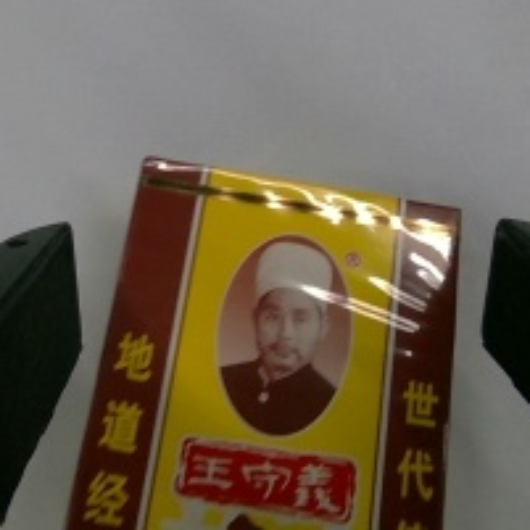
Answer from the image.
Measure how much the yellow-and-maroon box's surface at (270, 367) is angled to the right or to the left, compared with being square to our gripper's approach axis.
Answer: right by 2°
